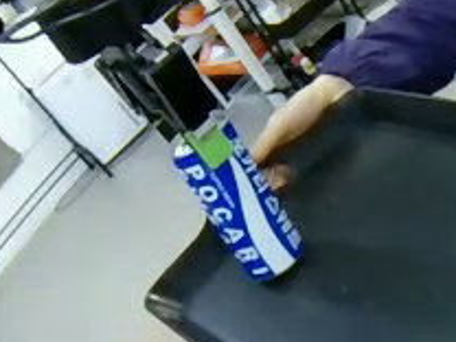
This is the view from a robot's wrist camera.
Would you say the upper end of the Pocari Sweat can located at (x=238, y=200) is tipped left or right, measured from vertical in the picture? left
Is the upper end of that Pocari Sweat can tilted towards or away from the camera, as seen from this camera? towards the camera
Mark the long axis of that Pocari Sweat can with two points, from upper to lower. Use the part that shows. (x=194, y=128) and (x=283, y=272)
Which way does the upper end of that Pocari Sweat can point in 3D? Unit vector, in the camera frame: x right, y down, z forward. x=-0.46, y=-0.75, z=-0.48
